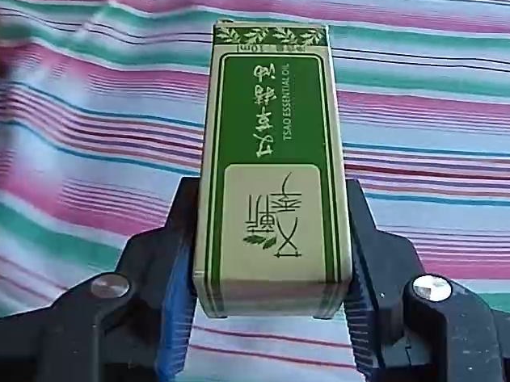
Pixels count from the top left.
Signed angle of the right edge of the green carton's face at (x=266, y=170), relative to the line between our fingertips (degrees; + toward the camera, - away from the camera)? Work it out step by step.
Normal (right, down, forward): x=-0.04, y=-0.45, z=-0.89
Line between the fingertips: x=1.00, y=0.01, z=-0.02
Result: 2

